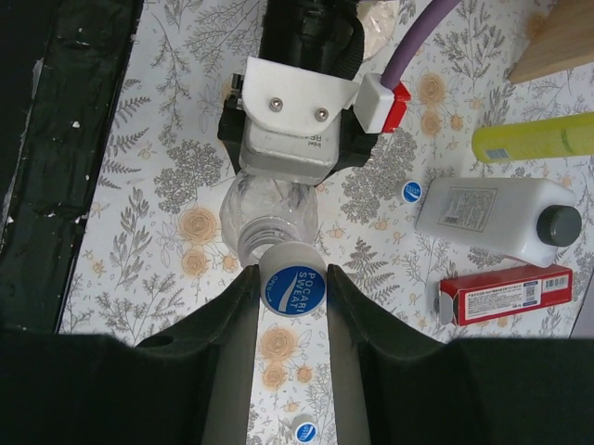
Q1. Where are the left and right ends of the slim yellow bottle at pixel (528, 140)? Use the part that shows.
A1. (472, 147) and (593, 133)

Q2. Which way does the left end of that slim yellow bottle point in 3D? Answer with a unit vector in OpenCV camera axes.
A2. [-0.28, -0.11, 0.95]

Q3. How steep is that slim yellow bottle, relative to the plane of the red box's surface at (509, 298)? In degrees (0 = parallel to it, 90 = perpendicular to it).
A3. 88°

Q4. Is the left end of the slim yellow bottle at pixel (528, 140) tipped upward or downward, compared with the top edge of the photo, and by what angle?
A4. Down by 7°

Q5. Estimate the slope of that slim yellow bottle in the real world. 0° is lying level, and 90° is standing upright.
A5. 89°

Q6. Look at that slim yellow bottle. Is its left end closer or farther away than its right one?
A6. Farther away

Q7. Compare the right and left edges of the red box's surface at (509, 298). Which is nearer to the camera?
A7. Left

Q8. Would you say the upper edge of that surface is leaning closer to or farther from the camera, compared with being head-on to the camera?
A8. Closer

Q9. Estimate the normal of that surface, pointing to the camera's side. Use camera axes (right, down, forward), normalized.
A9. [0.25, 0.10, -0.96]

